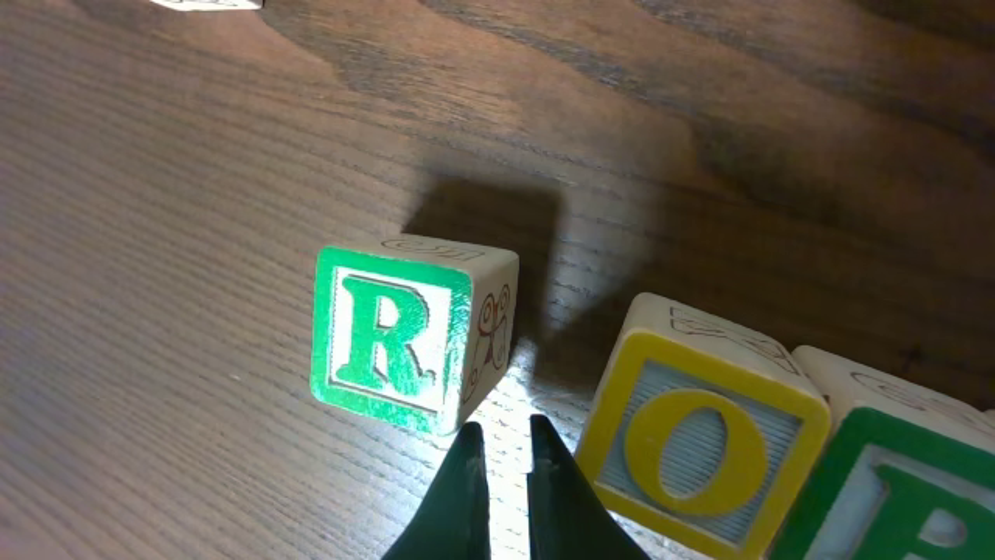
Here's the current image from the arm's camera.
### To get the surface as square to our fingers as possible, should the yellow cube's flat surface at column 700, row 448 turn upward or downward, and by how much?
turn it 15 degrees down

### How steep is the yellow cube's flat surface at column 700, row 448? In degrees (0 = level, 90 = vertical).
1 degree

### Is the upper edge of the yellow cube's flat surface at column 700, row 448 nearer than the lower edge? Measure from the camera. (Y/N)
Y

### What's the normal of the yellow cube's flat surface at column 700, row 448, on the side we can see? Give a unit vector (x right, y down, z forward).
[-0.29, 0.16, -0.94]

